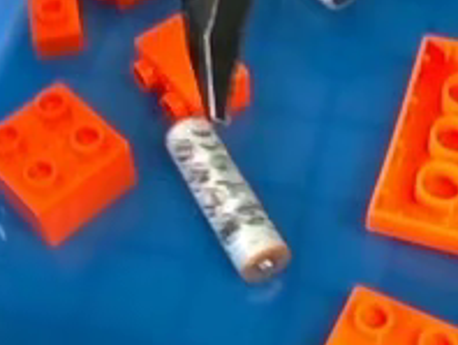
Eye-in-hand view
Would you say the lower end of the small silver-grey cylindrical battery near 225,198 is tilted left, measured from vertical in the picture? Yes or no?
no
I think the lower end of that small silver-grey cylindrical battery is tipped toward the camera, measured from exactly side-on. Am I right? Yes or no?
yes
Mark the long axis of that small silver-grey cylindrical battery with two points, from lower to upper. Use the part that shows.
274,276 and 177,122
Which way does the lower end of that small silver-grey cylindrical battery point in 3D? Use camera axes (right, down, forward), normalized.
[0.48, 0.75, -0.46]
